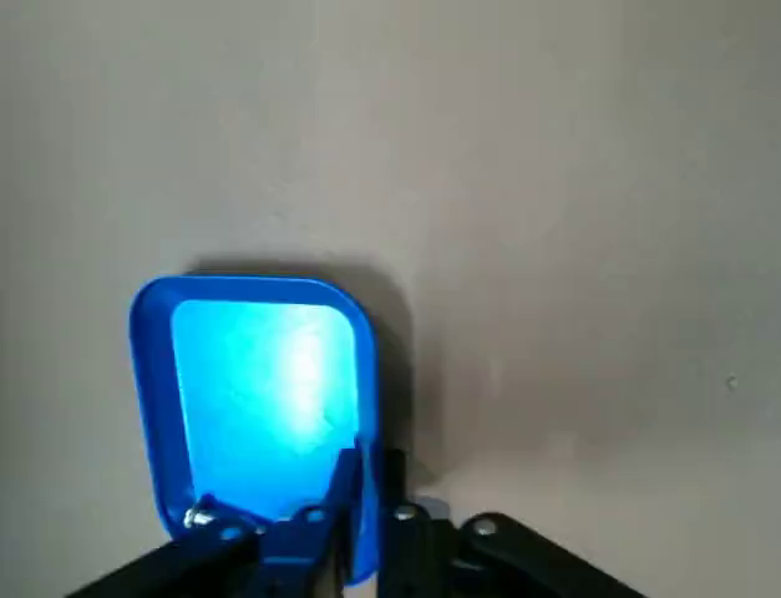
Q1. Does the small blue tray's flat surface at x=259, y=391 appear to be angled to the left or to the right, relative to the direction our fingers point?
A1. Left

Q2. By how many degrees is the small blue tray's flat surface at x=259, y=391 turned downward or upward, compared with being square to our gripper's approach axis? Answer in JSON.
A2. {"direction": "down", "degrees": 6}

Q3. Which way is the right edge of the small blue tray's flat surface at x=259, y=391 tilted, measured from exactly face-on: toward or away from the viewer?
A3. Toward

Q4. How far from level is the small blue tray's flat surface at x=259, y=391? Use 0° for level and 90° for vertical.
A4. 3 degrees

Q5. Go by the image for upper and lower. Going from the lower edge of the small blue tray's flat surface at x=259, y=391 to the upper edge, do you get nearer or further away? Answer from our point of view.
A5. Nearer

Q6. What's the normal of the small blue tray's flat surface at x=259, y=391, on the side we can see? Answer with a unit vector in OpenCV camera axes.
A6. (-0.21, 0.21, -0.95)

